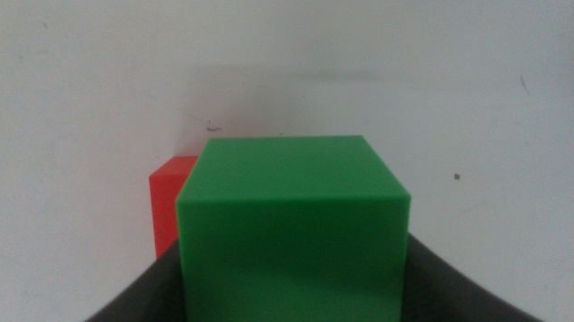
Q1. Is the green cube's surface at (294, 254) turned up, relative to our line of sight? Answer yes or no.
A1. No

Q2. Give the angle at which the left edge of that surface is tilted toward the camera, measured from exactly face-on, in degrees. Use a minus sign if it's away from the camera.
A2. 4

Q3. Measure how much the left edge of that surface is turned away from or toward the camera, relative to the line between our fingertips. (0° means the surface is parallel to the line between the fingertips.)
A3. 2 degrees toward

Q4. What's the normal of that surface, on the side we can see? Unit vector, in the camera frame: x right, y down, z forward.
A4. (0.05, 0.27, -0.96)

